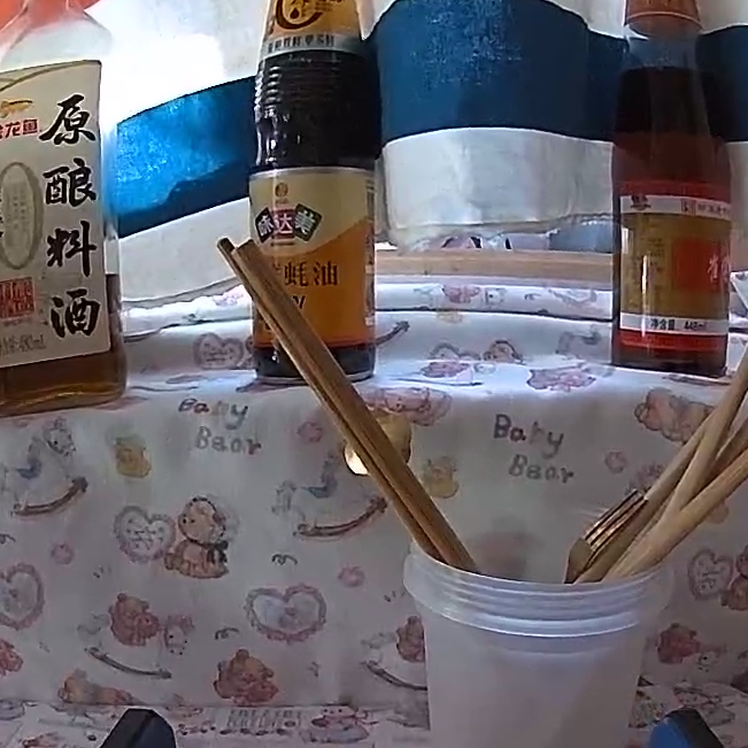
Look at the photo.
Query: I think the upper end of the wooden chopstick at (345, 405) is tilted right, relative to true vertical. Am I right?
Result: no
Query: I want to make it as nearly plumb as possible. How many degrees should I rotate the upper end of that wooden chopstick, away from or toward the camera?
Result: turn it 5 deg away from the camera
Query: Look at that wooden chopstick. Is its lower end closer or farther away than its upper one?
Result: farther away
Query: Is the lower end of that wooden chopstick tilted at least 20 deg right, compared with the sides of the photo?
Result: yes
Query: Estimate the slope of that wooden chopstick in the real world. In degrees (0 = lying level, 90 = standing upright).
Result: 58 deg
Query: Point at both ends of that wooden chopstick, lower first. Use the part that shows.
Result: (463, 578) and (228, 233)
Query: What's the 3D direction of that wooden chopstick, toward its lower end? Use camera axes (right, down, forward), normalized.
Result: x=0.54, y=0.82, z=0.17
